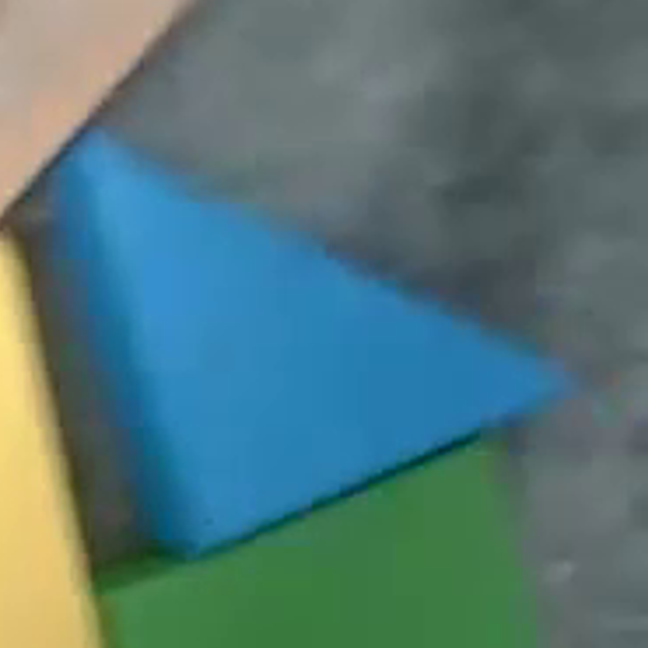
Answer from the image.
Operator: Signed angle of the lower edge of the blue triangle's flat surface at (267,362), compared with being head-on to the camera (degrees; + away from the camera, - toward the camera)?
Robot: 3
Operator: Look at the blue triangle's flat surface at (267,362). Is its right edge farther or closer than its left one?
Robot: farther
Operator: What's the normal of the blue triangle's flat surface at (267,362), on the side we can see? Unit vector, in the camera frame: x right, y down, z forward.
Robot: (0.56, 0.03, -0.83)
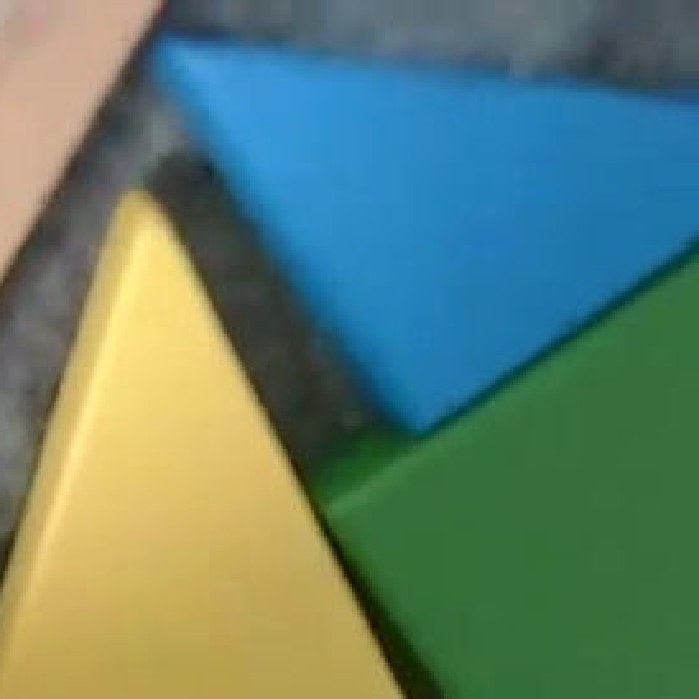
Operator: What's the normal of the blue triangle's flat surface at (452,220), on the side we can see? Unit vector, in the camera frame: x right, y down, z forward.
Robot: (0.30, 0.21, -0.93)
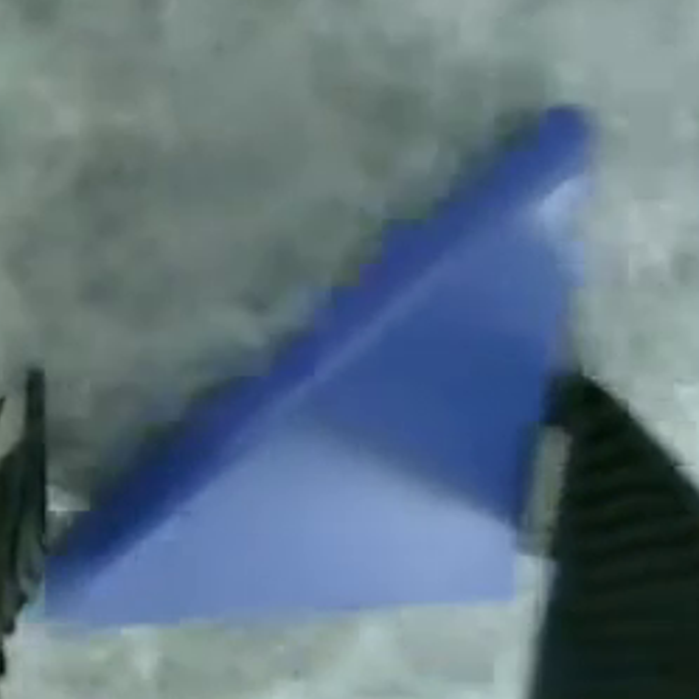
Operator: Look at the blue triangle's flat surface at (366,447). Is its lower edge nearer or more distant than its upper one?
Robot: more distant
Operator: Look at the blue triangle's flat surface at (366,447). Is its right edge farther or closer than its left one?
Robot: farther
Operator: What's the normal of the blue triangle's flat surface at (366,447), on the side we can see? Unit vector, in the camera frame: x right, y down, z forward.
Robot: (0.17, 0.54, -0.82)
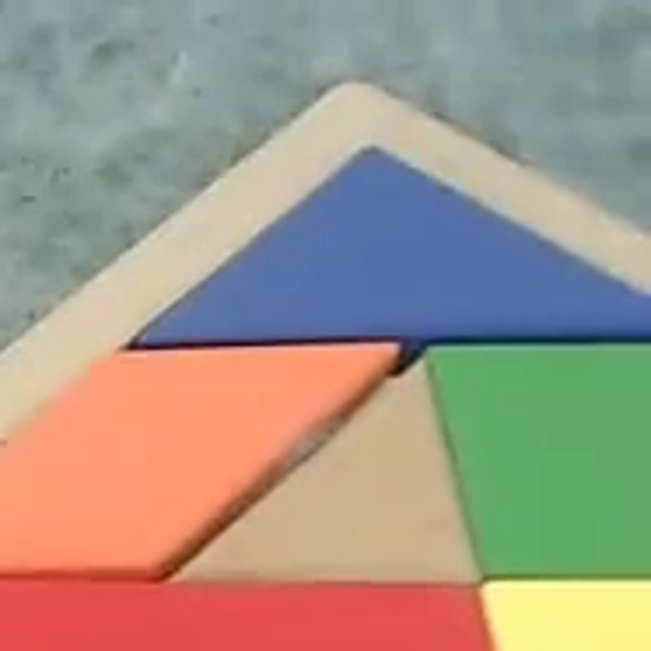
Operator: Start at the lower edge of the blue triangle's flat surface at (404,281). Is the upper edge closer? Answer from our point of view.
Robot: no
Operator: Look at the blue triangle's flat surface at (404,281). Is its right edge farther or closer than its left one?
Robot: farther
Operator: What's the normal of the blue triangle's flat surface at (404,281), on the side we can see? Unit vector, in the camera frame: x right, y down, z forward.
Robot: (0.23, -0.68, -0.69)
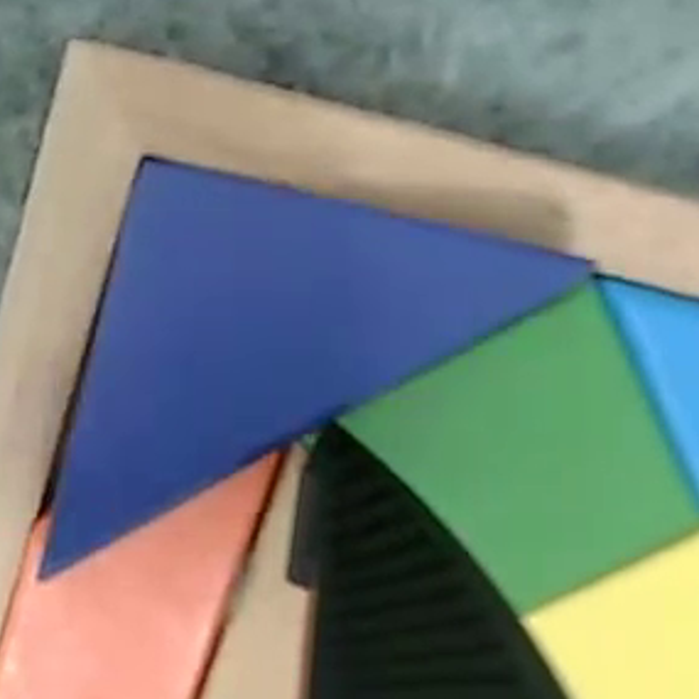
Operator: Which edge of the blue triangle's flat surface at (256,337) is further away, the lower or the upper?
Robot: lower
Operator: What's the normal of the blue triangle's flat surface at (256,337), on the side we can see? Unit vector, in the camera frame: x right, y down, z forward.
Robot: (0.20, 0.33, -0.92)
